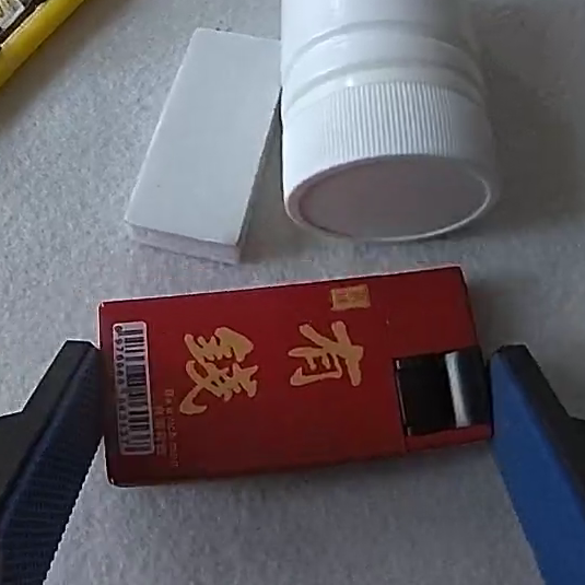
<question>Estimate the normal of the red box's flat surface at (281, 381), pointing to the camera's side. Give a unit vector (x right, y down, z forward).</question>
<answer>[0.01, -0.33, -0.95]</answer>
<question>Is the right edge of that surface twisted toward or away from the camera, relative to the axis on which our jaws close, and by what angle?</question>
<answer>0°.</answer>
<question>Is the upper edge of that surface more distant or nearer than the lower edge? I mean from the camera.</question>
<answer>More distant.</answer>
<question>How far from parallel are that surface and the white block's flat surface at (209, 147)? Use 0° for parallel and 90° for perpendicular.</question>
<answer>1°.</answer>
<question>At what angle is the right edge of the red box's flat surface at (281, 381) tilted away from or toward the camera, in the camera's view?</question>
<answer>0°.</answer>
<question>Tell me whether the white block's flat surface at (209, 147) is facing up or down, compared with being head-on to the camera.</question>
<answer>Up.</answer>
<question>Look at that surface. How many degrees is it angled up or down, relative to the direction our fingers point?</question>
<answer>Up by 43°.</answer>
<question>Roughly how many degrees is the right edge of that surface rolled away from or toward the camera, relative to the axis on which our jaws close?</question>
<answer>0°.</answer>
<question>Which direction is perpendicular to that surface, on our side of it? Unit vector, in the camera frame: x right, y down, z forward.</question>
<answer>[0.01, -0.31, -0.95]</answer>
